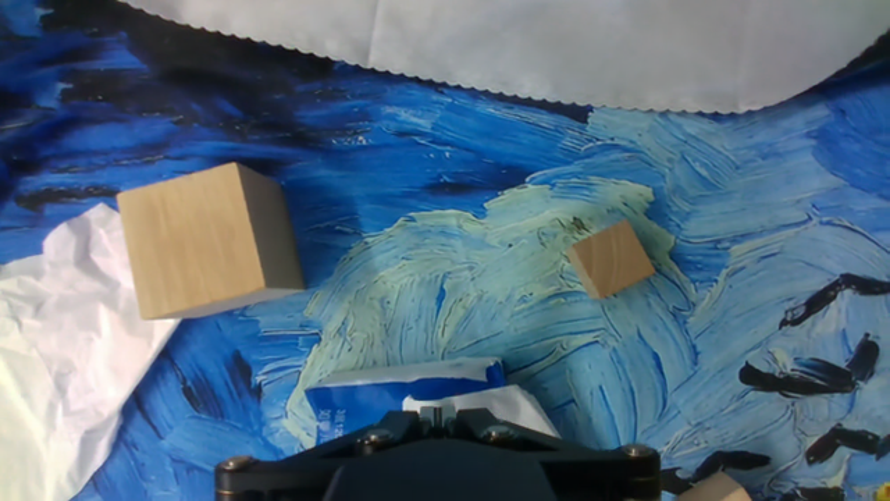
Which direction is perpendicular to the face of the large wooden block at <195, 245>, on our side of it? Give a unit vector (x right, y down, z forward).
x=-0.08, y=-0.09, z=-0.99

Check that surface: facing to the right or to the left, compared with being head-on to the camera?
Left.

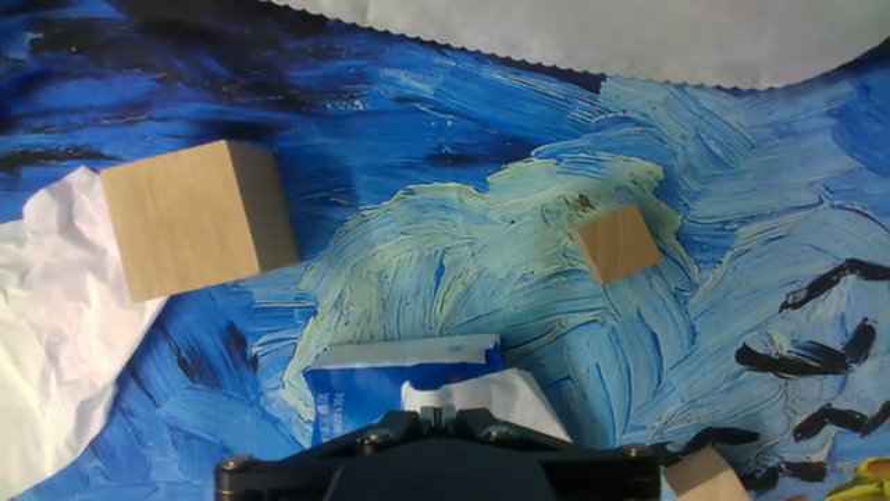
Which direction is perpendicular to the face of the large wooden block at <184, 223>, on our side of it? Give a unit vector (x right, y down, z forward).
x=-0.06, y=0.06, z=-1.00

